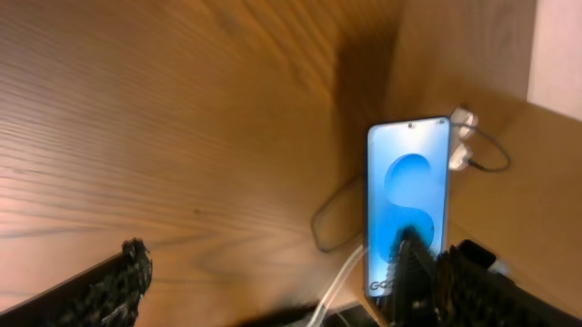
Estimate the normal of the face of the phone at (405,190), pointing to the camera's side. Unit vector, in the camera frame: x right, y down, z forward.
[0.17, 0.26, -0.95]
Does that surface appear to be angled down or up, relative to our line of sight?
down
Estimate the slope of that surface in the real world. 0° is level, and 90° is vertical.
36 deg
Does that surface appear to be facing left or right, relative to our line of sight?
right
